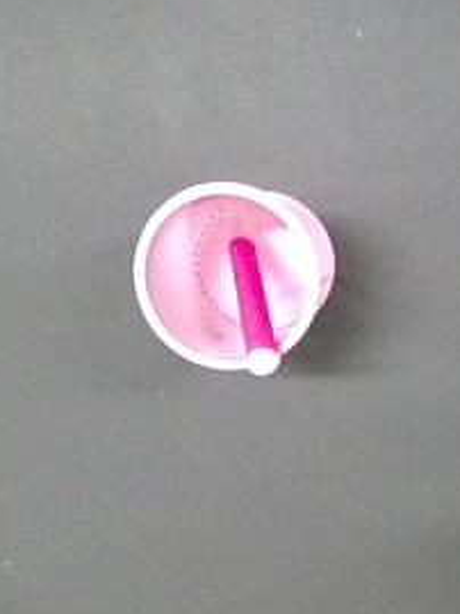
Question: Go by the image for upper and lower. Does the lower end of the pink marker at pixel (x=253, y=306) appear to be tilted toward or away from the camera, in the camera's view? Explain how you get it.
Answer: Ends: lower (x=266, y=374); upper (x=239, y=237)
Axis, upper to lower (right, down, forward): [0.10, 0.64, -0.76]
Result: toward

